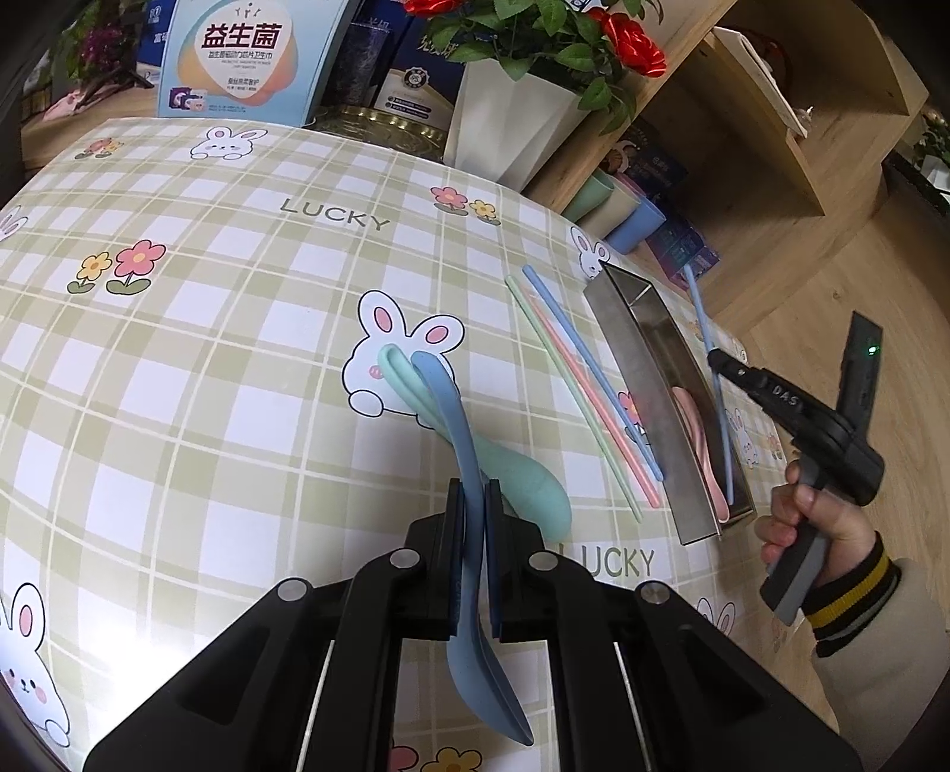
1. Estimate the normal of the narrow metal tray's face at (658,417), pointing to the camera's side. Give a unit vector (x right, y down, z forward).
x=-0.93, y=0.01, z=-0.37
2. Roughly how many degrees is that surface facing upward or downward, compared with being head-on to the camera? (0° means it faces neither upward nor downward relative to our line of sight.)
4° down
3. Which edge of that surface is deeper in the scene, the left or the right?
left
